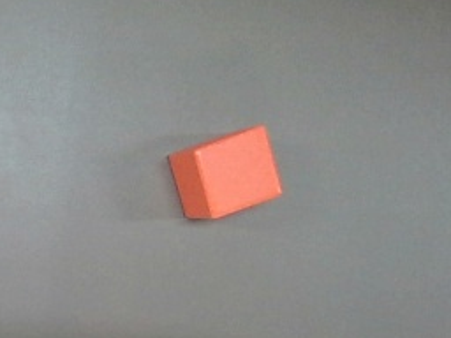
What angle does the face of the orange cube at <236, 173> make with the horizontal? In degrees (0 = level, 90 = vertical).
2°.

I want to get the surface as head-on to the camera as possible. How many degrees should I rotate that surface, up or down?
Turn it up by 1°.

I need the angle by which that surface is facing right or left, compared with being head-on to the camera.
Right by 26°.

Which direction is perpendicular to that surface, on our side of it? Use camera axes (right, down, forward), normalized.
(0.43, 0.01, -0.90)

